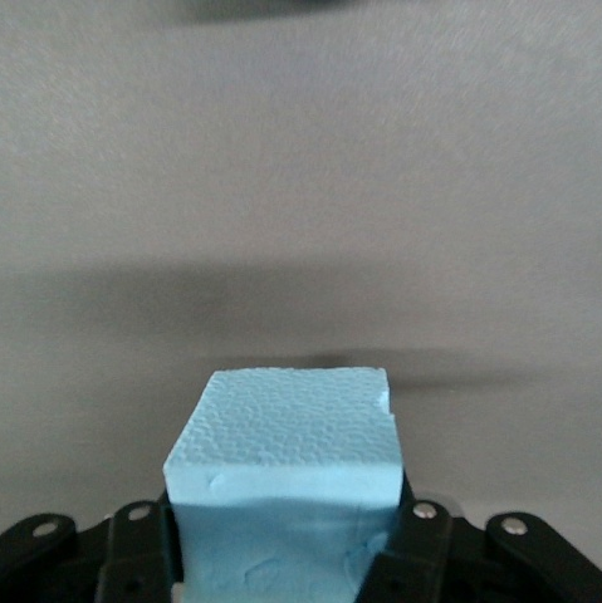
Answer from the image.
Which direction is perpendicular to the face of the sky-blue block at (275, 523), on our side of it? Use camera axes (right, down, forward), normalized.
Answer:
x=-0.02, y=0.24, z=-0.97
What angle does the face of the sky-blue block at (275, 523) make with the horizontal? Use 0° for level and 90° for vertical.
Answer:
4°
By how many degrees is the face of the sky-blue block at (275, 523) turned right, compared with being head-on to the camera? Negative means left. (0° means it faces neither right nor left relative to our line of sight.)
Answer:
-4
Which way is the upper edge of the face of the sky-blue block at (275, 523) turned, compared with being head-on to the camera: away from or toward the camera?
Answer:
toward
